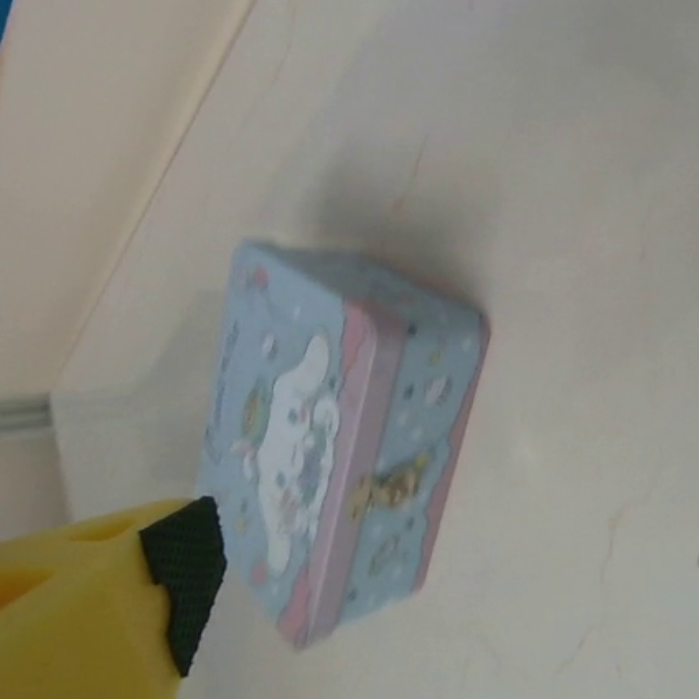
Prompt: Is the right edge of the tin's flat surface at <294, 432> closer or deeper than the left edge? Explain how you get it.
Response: Normal (right, down, forward): (-0.81, 0.06, -0.59)
Result: closer

